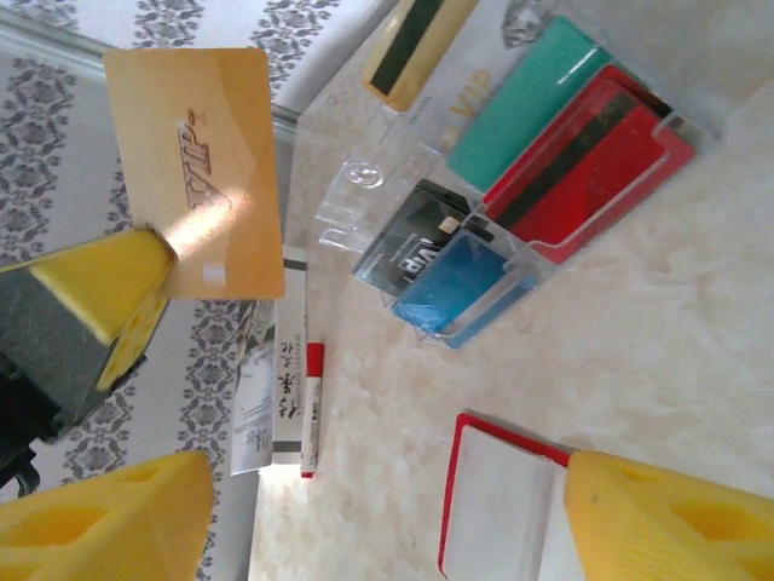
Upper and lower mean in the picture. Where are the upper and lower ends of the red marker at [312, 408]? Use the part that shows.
[317, 342] and [307, 477]
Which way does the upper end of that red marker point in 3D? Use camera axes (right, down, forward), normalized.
(0.04, -0.97, 0.24)
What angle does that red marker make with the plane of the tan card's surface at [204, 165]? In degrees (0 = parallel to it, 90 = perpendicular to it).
33 deg
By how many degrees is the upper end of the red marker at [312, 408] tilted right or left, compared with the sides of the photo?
Right by 4 deg
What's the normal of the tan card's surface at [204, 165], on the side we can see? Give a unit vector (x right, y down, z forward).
(-0.02, 0.32, -0.95)
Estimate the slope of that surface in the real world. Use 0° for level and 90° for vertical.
64 deg
